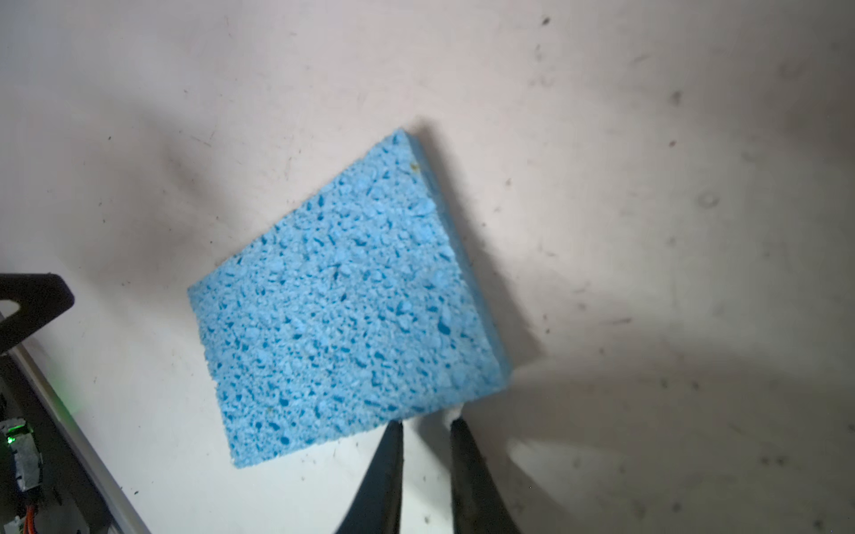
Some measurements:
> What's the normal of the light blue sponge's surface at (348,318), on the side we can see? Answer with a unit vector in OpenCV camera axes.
(-0.40, 0.05, -0.92)
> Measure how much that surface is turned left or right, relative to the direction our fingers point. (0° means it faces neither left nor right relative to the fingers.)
left by 26°
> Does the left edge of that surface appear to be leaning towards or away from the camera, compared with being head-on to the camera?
away
